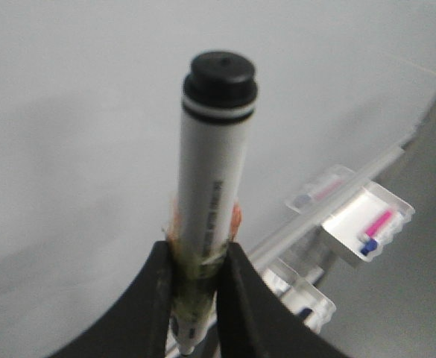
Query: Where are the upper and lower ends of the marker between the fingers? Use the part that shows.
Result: (224,51) and (187,355)
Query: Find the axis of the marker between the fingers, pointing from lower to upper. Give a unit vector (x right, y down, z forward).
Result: (0.11, -0.75, -0.66)
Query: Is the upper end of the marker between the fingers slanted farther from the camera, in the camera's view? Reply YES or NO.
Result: NO
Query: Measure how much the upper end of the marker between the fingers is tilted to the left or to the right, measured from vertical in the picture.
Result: 7 degrees to the right.
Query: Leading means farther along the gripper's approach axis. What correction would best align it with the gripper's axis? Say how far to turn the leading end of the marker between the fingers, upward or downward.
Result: Turn it 71 degrees upward.
